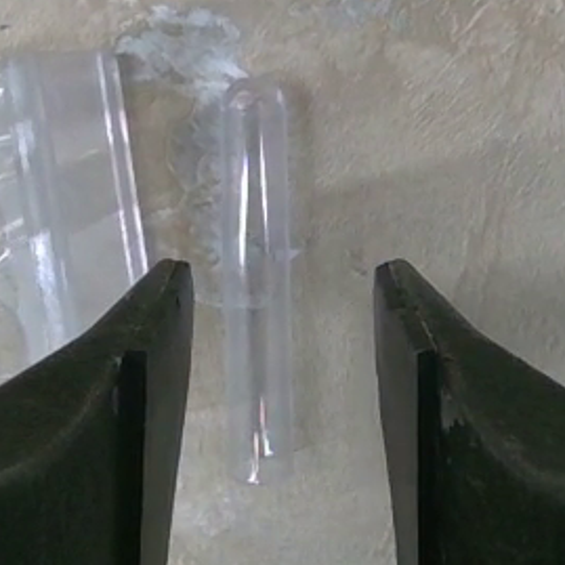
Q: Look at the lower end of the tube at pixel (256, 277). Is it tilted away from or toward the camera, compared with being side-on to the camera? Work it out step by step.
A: Ends: lower (261, 484); upper (252, 78)
Axis, upper to lower (right, down, forward): [0.02, 0.97, 0.25]
Result: Away
